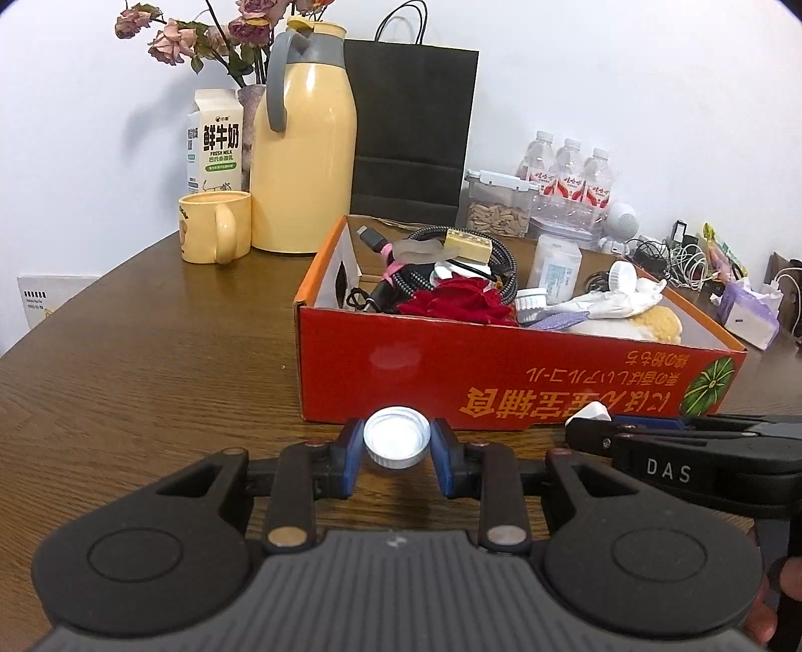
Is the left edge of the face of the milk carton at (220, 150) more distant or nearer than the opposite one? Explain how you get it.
Normal (right, down, forward): (0.70, 0.38, -0.60)
Result: nearer
